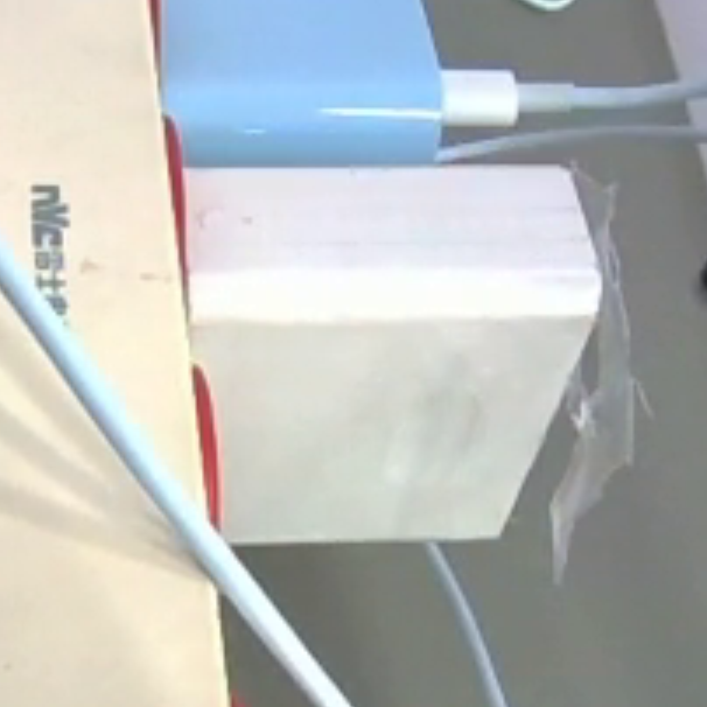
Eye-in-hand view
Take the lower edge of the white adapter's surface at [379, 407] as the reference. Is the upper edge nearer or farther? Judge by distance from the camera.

Nearer

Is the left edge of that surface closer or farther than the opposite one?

Closer

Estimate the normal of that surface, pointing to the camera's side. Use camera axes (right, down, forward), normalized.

x=0.17, y=0.70, z=-0.70

